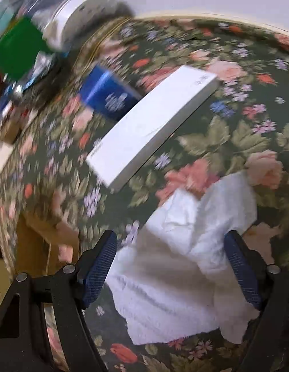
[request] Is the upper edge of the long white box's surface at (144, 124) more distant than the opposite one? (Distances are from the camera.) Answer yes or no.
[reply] Yes
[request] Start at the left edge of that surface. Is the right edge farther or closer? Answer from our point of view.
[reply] Closer
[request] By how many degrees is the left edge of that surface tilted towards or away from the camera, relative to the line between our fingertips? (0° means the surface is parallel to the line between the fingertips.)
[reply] Away by 18 degrees
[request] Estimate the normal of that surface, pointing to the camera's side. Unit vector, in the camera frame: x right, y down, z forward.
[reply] (-0.43, -0.28, -0.86)
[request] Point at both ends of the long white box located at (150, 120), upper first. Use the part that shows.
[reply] (208, 67) and (99, 180)
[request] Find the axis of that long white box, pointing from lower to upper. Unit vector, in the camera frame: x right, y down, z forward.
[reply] (0.65, -0.76, -0.08)
